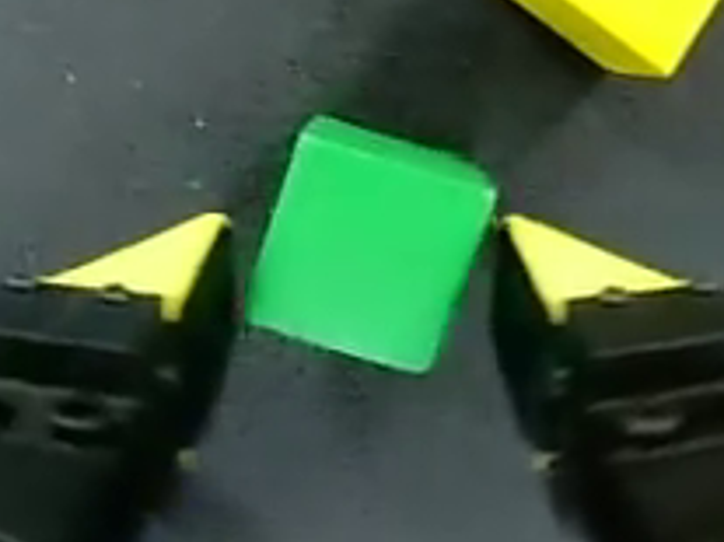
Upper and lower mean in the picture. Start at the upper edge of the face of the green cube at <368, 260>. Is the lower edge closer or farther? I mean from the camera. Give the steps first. Normal (right, down, forward): (-0.01, 0.34, -0.94)
Result: Farther.
